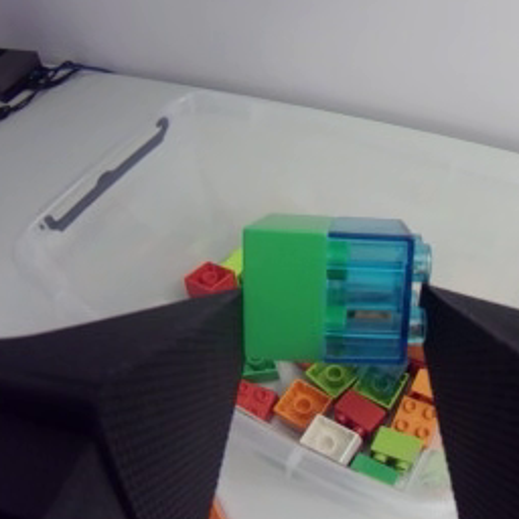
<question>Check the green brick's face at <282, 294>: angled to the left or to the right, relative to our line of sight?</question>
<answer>left</answer>
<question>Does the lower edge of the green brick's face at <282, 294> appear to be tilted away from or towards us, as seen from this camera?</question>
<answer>away</answer>
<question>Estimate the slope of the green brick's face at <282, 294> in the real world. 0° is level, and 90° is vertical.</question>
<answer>48°</answer>
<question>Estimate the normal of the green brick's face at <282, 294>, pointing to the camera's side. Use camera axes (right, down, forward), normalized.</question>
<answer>x=-0.23, y=0.16, z=-0.96</answer>
